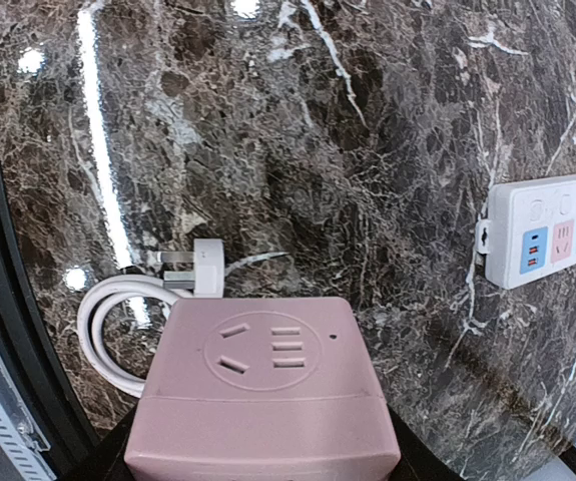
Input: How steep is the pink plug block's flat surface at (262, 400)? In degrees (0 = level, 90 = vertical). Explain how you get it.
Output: Normal (right, down, forward): x=0.02, y=-0.90, z=-0.43
Up: x=0.18, y=0.24, z=-0.95
Result: 79 degrees
